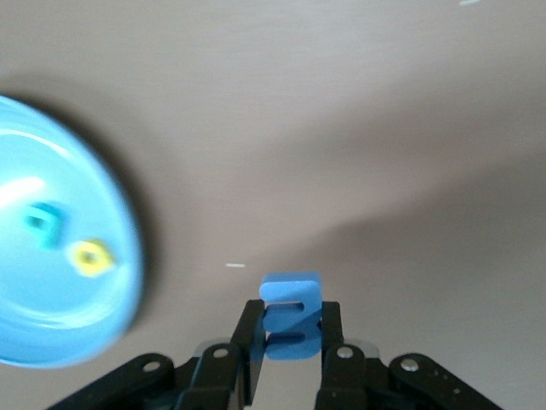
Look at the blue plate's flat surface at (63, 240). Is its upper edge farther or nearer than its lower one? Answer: nearer
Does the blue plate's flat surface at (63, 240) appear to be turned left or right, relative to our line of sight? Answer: left
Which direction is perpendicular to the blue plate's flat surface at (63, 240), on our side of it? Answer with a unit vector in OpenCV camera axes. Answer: (-0.27, 0.32, -0.91)
